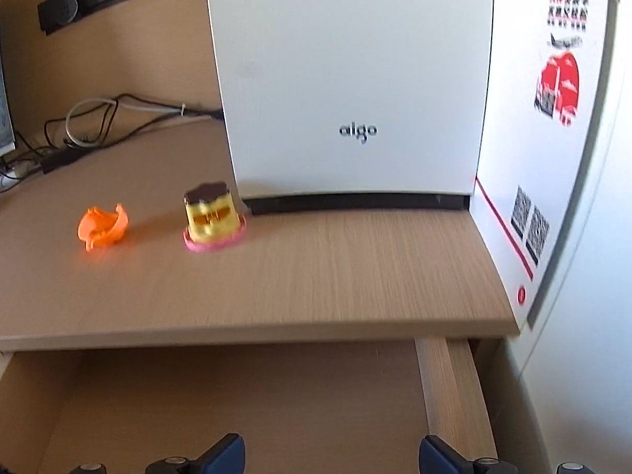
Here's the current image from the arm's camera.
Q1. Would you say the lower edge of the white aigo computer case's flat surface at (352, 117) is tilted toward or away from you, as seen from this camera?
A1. Away

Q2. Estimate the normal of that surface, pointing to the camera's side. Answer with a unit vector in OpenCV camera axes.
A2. (-0.04, 0.54, -0.84)

